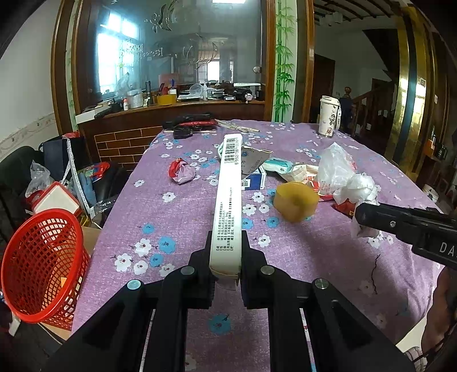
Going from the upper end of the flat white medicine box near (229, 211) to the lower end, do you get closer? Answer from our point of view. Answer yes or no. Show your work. Ends: lower (226, 289); upper (232, 133)
Axis, upper to lower (right, down, forward): x=-0.04, y=0.80, z=-0.60
Result: yes
